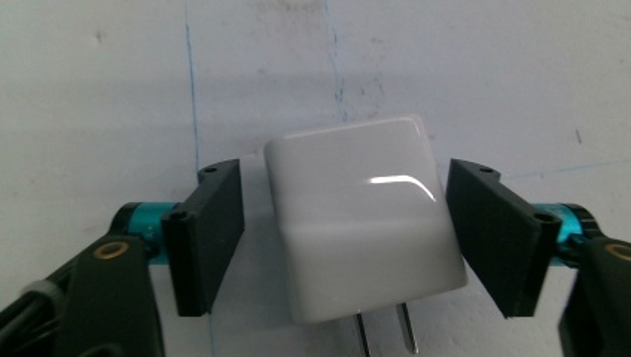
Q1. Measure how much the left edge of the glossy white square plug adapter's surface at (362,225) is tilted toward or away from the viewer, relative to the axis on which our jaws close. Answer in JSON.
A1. {"direction": "toward", "degrees": 4}

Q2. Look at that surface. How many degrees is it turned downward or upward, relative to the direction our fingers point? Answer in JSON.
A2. {"direction": "up", "degrees": 31}

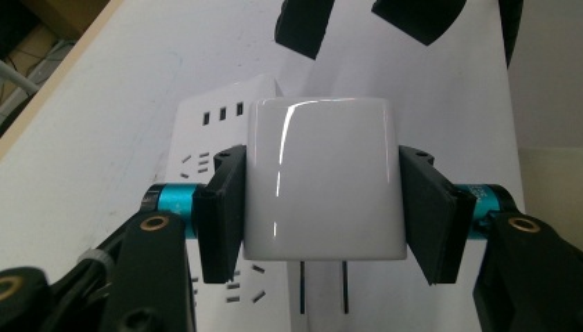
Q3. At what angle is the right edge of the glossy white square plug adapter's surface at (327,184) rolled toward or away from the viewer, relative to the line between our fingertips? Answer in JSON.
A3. {"direction": "toward", "degrees": 2}

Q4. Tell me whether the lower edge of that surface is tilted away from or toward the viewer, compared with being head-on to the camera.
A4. Toward

